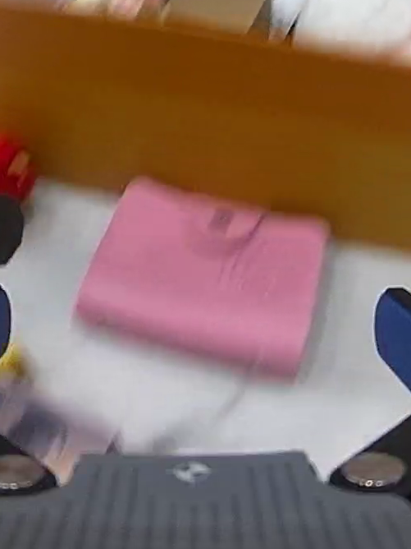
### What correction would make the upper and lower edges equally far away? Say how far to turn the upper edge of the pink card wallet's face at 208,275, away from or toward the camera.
turn it 30° toward the camera

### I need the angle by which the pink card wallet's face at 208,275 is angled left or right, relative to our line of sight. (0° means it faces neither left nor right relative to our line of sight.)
1° right

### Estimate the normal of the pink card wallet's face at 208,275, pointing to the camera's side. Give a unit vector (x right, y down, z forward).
x=0.00, y=-0.50, z=-0.87

